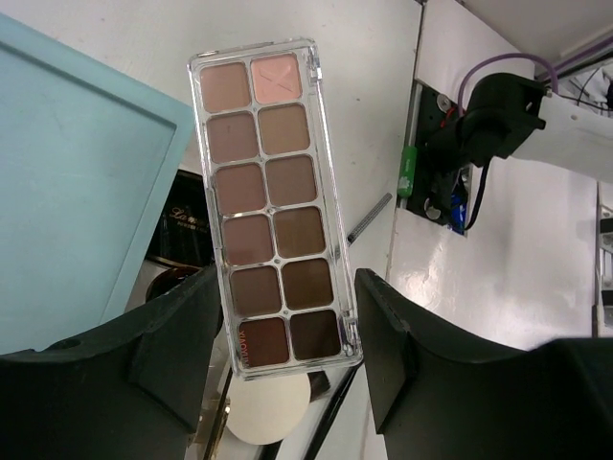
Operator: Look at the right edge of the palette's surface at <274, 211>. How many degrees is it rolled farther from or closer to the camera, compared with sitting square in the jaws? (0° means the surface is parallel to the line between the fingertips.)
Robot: Farther by 1 deg
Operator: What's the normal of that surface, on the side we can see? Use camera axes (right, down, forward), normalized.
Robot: [0.01, -0.04, -1.00]
